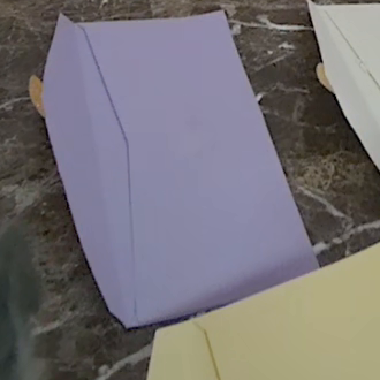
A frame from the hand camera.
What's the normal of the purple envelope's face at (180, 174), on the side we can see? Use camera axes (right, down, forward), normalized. (0.19, -0.63, -0.75)
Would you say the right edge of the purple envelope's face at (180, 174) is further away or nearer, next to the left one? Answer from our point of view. Further away
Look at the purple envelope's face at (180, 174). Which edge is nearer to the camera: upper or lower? Lower
